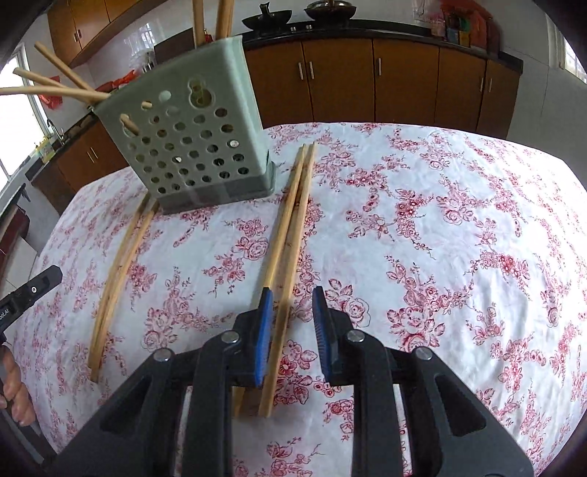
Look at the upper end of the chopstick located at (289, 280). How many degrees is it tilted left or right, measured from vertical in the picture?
10 degrees right
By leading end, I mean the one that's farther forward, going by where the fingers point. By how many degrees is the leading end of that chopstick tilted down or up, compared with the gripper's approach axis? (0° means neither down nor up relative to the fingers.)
41 degrees up
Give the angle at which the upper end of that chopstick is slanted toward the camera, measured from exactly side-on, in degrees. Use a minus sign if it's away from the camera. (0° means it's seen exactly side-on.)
-36
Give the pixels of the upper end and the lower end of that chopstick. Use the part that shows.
(313, 142) and (263, 416)
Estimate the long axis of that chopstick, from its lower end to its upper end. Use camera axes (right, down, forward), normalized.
(0.16, -0.82, 0.56)
